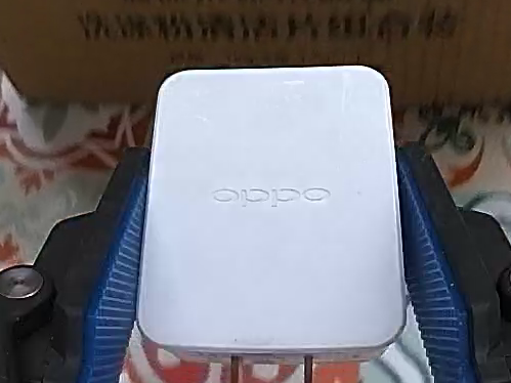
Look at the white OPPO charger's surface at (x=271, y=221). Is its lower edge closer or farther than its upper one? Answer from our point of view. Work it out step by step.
Normal (right, down, forward): [-0.12, -0.29, -0.95]
Result: Closer
